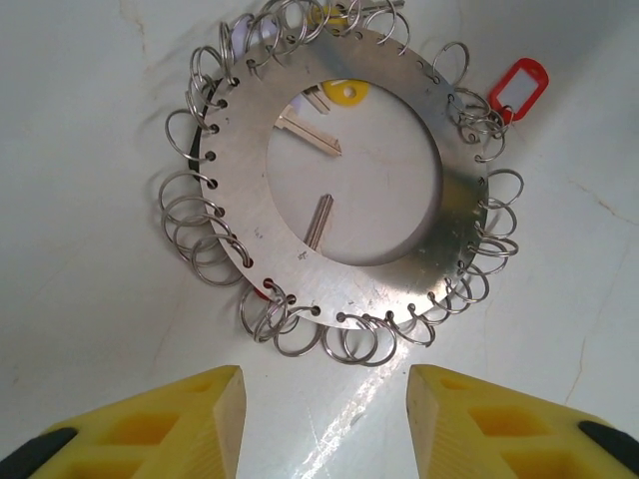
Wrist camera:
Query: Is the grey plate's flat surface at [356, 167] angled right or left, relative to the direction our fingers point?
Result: right
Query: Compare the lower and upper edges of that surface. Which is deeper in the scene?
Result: upper
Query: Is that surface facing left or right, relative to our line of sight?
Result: right
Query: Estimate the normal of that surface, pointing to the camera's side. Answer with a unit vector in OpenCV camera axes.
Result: (0.28, -0.09, -0.96)
